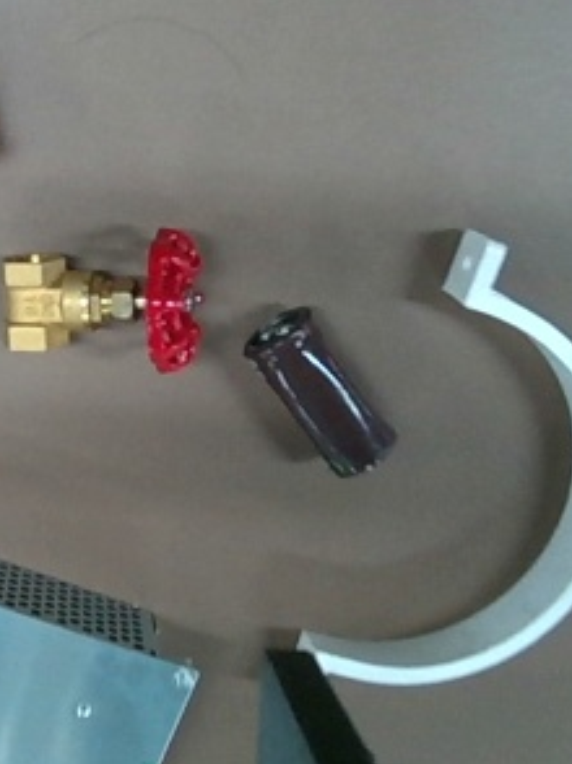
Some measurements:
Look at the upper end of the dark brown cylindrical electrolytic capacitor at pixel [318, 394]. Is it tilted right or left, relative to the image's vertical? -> Left
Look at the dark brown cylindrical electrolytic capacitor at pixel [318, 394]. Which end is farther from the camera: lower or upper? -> The lower end
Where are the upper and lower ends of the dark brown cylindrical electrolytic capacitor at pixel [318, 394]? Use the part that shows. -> [265, 324] and [373, 466]
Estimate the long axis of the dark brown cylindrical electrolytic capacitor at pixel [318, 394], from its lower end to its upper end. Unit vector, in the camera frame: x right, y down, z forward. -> (-0.57, -0.77, -0.29)
